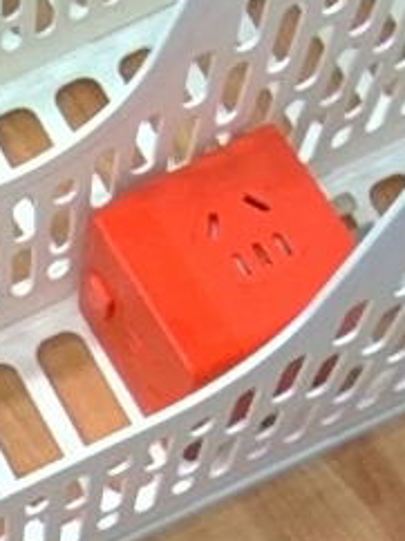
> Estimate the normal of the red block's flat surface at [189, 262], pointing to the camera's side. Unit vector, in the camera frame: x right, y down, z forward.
(0.10, -0.46, -0.88)
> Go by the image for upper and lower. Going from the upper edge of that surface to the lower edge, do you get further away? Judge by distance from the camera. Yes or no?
No.
